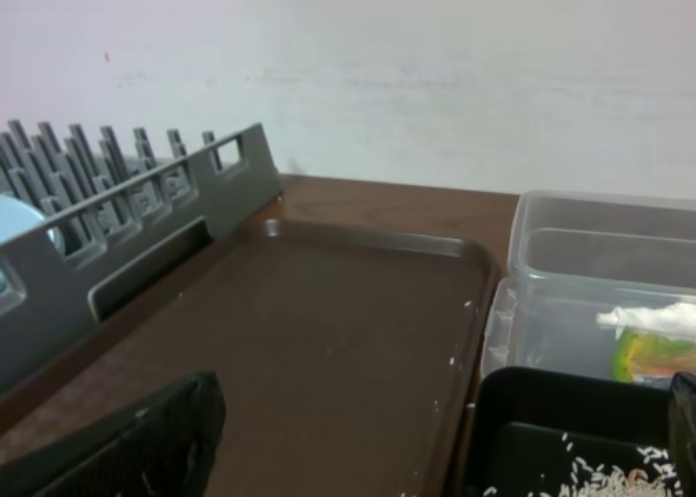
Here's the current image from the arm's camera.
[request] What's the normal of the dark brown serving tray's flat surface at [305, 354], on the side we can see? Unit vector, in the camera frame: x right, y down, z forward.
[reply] x=-0.10, y=-0.86, z=-0.50
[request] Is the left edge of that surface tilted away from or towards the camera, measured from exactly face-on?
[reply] away from the camera
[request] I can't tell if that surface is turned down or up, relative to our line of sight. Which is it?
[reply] up
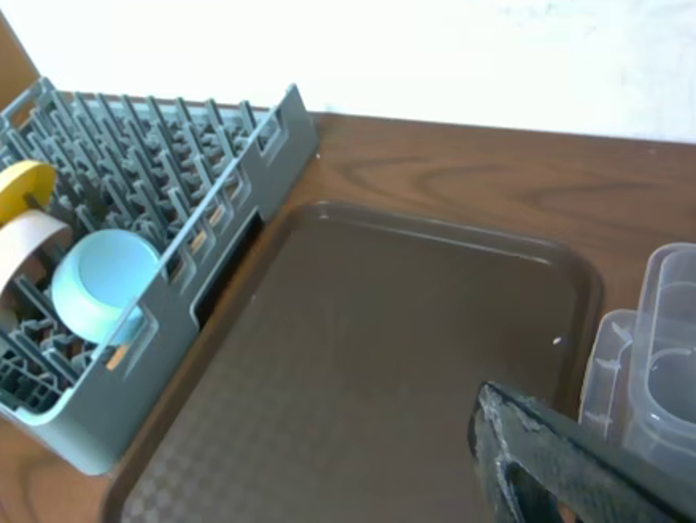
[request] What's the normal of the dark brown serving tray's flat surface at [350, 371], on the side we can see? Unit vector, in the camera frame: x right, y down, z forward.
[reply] x=-0.13, y=-0.62, z=-0.78
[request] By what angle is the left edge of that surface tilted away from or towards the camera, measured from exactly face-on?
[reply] 8 degrees away from the camera
